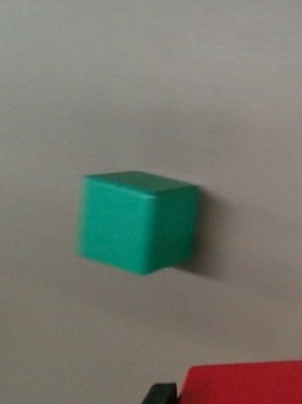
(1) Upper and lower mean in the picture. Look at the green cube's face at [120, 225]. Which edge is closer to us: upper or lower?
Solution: the upper edge
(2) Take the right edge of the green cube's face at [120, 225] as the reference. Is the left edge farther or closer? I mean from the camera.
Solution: farther
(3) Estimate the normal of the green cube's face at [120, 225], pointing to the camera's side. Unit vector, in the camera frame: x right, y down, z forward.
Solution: x=-0.55, y=0.11, z=-0.83
